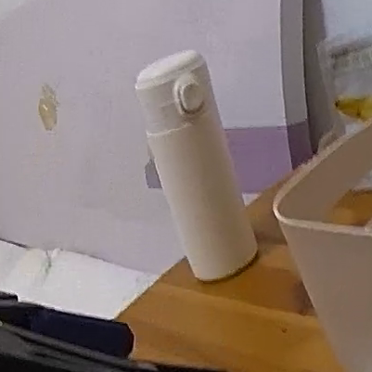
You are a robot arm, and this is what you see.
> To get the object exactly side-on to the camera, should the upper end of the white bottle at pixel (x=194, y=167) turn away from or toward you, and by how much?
Turn it 19° away from me
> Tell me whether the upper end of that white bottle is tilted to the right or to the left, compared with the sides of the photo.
Left
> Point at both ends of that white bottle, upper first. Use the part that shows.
(x=164, y=57) and (x=231, y=274)
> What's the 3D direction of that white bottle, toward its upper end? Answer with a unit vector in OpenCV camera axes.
(-0.35, -0.87, -0.34)
